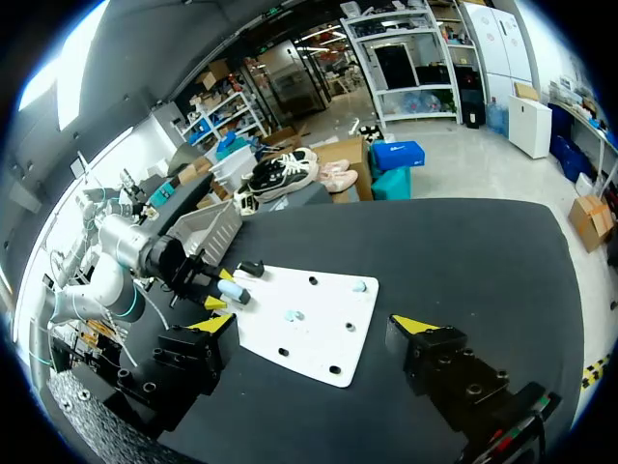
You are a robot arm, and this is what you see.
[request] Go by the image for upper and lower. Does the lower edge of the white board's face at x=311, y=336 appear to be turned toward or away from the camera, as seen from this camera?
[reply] toward the camera
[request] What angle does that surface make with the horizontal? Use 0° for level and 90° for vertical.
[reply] 0°
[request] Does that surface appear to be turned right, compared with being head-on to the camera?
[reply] no
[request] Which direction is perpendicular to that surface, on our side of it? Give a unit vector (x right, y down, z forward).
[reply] (-0.40, -0.67, -0.63)
